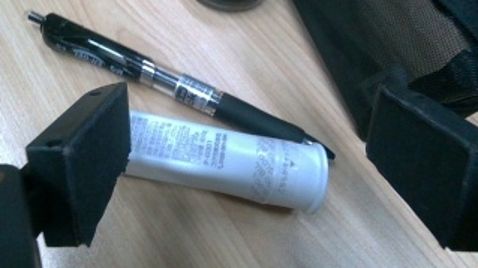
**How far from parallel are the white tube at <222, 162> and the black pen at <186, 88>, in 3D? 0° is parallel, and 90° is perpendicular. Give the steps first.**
Ends: left <123, 140>; right <326, 185>
Axis, right to left (right, down, forward): [-0.98, -0.20, -0.03]
Other ends: right <335, 154>; left <24, 17>
Other axis, left to right: [0.91, 0.40, 0.08]
Result: 12 degrees

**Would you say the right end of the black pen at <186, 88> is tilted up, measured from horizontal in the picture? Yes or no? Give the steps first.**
Ends: right <335, 154>; left <24, 17>
Result: No

